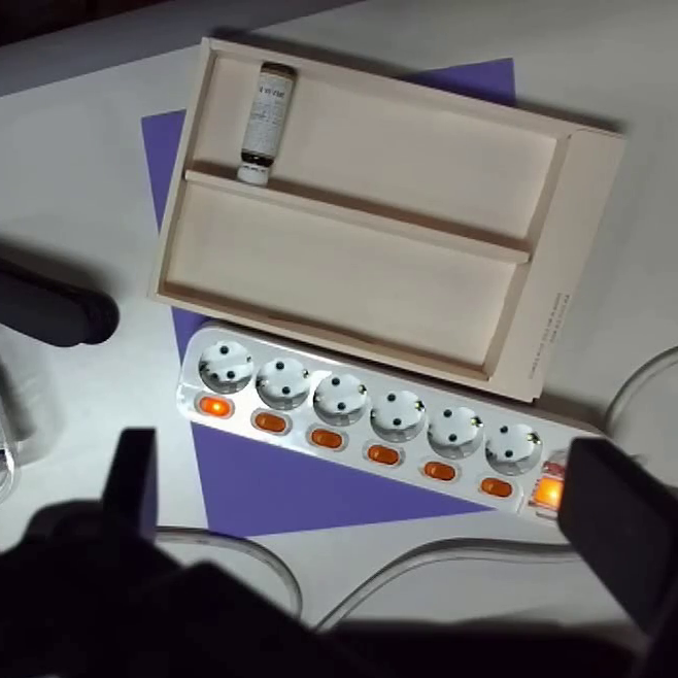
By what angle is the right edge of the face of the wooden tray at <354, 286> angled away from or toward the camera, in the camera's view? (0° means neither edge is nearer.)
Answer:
6 degrees away.
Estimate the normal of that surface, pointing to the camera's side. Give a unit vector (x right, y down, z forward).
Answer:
(0.08, 0.17, -0.98)
